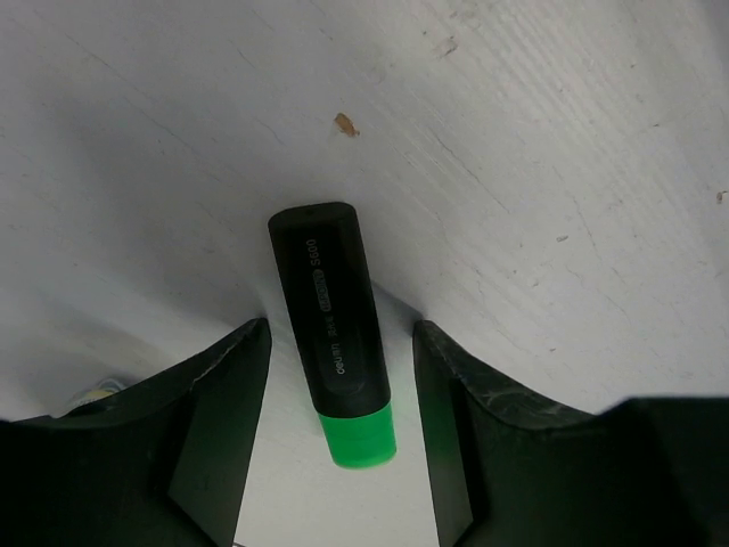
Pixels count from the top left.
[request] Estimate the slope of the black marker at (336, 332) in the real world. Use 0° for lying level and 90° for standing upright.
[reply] 7 degrees
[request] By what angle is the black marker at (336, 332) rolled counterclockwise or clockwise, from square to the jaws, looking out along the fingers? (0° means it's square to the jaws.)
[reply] 11 degrees counterclockwise
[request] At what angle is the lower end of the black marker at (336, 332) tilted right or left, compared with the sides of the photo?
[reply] 14 degrees right
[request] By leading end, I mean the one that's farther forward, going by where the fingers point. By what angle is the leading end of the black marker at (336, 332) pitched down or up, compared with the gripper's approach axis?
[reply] 68 degrees up
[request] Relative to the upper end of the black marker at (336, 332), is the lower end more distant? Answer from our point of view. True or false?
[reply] True
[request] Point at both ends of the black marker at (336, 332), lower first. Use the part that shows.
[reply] (369, 466) and (305, 205)
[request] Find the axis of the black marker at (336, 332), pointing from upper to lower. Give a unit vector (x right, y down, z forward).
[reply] x=0.17, y=0.87, z=0.46
